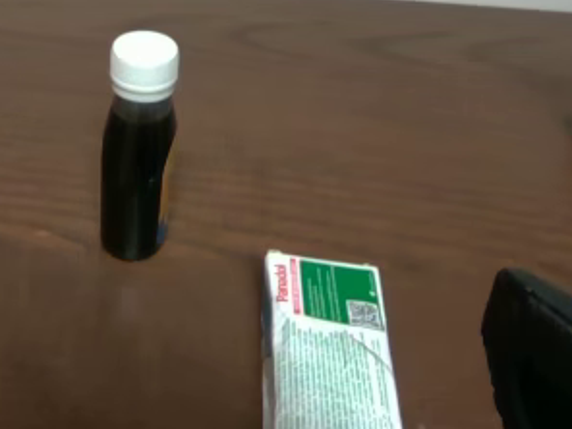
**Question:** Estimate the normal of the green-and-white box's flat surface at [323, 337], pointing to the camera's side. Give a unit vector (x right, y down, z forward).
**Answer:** [0.20, -0.75, -0.64]

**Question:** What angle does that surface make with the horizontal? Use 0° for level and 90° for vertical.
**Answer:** 3 deg.

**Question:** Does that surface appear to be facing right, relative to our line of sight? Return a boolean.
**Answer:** True

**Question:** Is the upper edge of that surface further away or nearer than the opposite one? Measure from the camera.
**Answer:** Further away.

